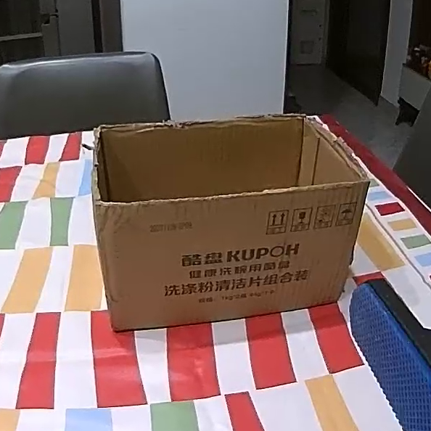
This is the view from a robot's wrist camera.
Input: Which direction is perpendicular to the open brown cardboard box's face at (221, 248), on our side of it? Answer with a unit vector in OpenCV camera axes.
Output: (0.19, 0.60, -0.78)
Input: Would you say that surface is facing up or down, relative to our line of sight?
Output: down
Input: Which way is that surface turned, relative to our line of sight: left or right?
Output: right
